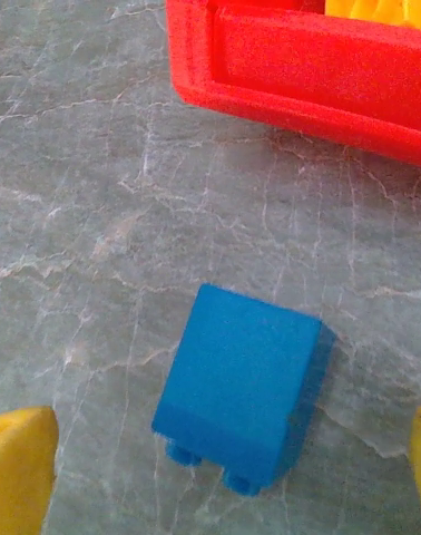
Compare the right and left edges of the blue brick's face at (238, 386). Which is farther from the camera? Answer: The left edge
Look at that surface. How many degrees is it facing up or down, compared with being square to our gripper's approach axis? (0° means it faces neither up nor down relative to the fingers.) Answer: Up by 41°
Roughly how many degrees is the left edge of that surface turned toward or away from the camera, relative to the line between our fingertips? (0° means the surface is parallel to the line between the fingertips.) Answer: Away from the camera by 20°
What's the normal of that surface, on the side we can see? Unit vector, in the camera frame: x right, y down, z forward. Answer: (-0.38, -0.23, -0.89)
